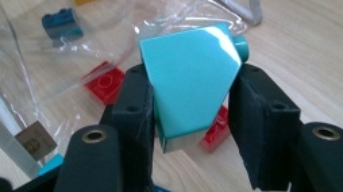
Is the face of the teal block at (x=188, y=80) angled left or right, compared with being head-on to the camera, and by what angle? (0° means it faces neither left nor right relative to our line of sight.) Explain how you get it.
Normal (right, down, forward): [0.01, -0.34, -0.94]
Result: 4 degrees right
